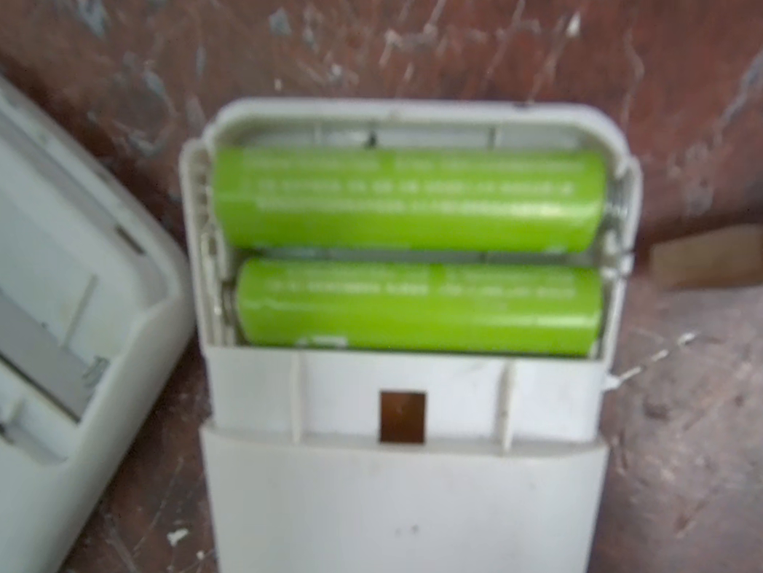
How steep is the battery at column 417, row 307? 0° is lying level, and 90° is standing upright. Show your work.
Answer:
Ends: left column 235, row 304; right column 602, row 311
Axis, right to left (right, down, forward): x=-0.98, y=-0.01, z=0.17
Up: x=-0.21, y=0.11, z=-0.97
Result: 2 degrees
